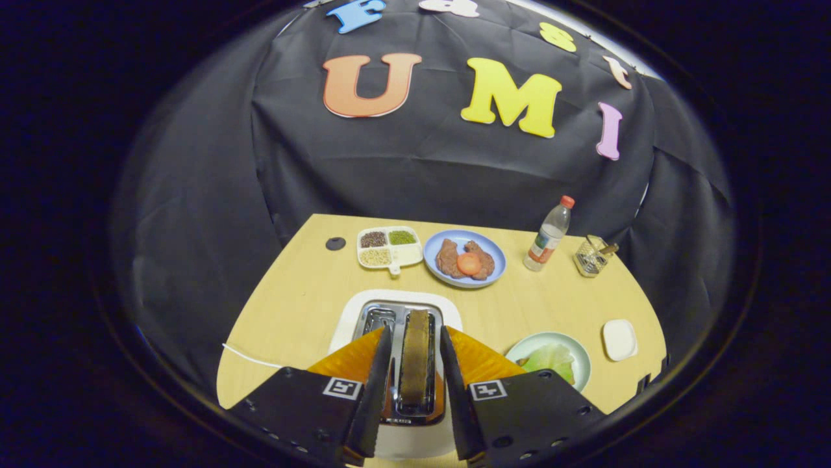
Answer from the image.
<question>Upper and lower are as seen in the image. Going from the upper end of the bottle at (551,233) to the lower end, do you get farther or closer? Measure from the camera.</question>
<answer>farther</answer>
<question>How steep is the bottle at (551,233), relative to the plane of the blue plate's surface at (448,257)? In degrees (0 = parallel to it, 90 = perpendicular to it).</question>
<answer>79 deg</answer>
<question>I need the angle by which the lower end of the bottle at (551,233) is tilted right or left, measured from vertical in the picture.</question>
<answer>29 deg left</answer>
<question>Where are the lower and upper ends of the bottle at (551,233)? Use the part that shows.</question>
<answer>(529,268) and (569,196)</answer>
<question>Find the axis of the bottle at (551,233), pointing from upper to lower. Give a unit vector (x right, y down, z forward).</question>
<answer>x=-0.17, y=0.84, z=0.51</answer>
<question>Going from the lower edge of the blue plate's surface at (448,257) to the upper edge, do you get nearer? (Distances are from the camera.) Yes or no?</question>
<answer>no</answer>
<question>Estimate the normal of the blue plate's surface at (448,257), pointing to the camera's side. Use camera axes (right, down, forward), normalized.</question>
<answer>x=0.06, y=-0.77, z=-0.63</answer>
